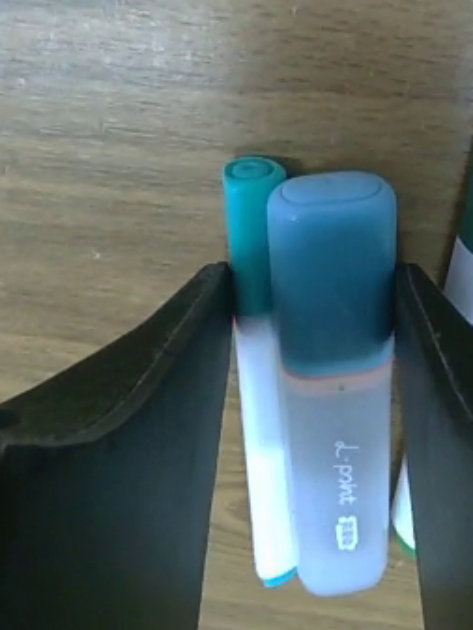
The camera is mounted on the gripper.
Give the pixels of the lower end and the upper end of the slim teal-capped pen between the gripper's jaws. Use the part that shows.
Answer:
(275,584) and (240,156)
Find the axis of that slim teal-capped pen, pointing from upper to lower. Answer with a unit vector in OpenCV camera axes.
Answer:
x=0.08, y=0.80, z=0.59
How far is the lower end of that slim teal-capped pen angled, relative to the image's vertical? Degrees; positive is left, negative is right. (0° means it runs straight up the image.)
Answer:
-5
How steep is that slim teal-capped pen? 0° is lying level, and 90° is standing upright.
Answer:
2 deg.
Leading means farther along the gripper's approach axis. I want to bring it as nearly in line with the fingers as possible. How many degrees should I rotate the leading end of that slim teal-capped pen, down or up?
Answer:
Turn it down by 67 deg.
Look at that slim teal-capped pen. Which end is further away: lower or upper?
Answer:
Lower.
